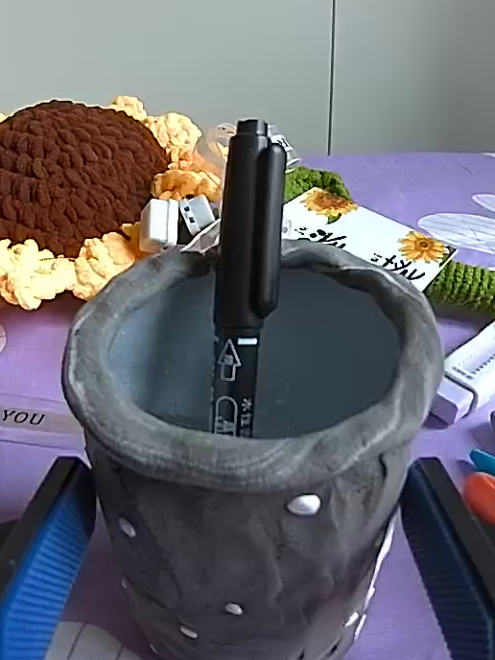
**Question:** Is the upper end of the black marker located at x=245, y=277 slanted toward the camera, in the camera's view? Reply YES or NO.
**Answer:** YES

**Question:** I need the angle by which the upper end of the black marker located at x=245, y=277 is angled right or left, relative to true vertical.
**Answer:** 6° right

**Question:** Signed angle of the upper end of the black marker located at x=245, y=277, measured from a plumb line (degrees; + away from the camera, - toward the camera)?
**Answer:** 18

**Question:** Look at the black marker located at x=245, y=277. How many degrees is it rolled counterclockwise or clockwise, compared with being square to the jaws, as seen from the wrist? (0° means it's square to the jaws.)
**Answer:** 5° clockwise

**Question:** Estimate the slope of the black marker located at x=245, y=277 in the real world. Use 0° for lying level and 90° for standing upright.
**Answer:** 71°

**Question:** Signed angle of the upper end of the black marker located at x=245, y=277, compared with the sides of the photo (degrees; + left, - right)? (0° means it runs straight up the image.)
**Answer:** -6

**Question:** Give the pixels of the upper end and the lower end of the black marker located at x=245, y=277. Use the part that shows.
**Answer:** x=261, y=120 and x=230, y=436

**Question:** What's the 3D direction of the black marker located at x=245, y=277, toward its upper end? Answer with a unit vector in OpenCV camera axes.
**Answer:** [0.10, -0.95, -0.29]

